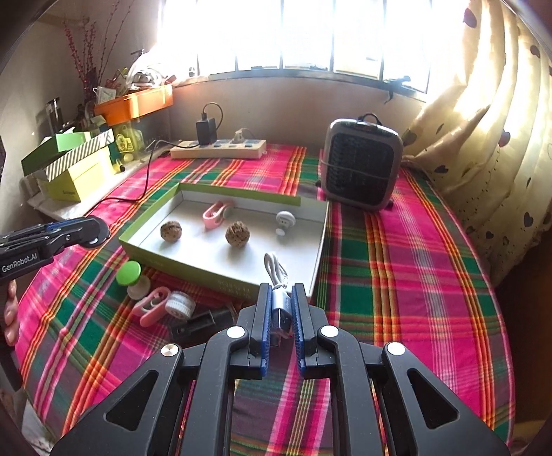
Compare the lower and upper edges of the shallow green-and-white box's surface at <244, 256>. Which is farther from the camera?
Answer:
upper
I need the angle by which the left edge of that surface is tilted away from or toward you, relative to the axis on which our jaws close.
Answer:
0 degrees
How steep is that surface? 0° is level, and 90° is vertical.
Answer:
1 degree
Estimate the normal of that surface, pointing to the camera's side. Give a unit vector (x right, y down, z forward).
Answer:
x=0.00, y=-0.75, z=-0.66
